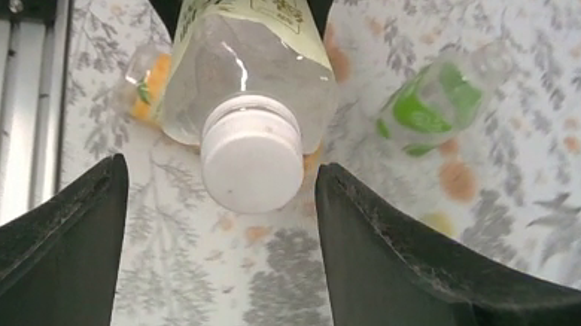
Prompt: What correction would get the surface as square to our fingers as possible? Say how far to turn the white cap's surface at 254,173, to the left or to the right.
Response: 0°.

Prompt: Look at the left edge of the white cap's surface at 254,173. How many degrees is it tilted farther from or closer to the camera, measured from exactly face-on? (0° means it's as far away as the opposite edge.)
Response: 2° closer.

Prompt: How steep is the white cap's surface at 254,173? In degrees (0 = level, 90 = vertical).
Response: 53°.

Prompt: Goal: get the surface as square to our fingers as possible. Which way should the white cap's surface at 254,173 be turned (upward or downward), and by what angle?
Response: Turn it 22° down.

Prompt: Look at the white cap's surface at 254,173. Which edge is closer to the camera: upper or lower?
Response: Upper.

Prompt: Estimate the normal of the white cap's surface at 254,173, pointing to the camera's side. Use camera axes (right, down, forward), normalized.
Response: (0.08, 0.55, -0.83)

